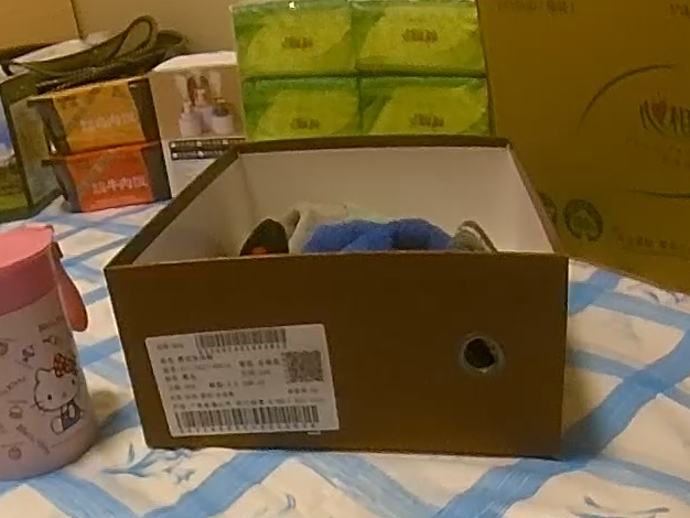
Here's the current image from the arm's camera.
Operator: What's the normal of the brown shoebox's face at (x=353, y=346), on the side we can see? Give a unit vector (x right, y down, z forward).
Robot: [-0.09, 0.32, -0.94]
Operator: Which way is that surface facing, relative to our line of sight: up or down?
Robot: Down.
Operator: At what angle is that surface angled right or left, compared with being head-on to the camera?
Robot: Left by 6 degrees.
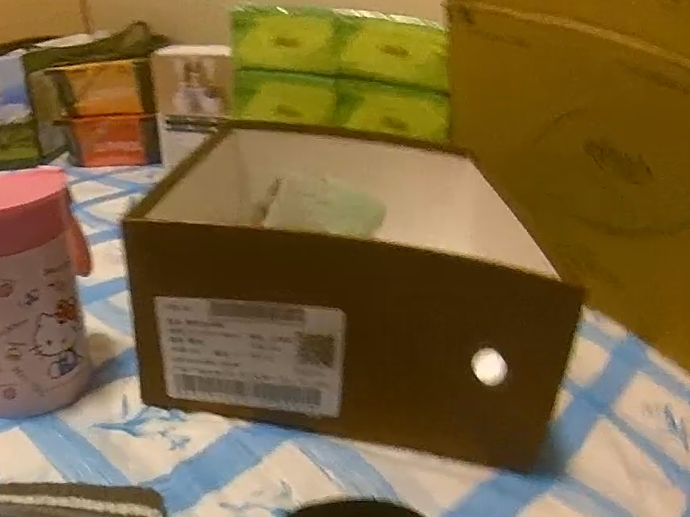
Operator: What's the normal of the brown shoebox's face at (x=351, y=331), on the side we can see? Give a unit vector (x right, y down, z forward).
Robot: [-0.02, 0.35, -0.94]
